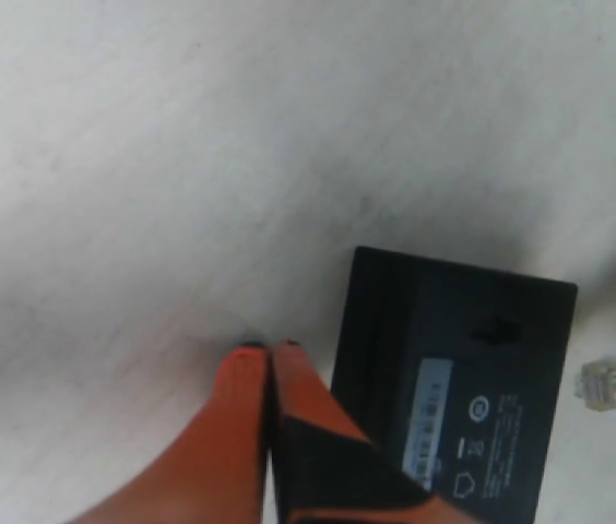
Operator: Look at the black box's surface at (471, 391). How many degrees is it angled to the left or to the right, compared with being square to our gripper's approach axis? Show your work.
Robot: Normal (right, down, forward): (0.46, 0.14, -0.88)
Fingers: (-0.07, -0.39, 0.92)
Result: To the right by 23 degrees.
